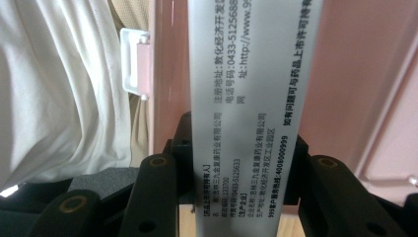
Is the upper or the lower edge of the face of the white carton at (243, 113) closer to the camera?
upper
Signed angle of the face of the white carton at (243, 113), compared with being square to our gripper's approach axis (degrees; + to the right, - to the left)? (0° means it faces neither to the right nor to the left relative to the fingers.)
-2
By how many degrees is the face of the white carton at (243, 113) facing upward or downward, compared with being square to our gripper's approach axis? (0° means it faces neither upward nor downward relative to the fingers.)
down by 8 degrees
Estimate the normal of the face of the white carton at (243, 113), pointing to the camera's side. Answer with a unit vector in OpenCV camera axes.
[-0.02, 0.43, -0.90]
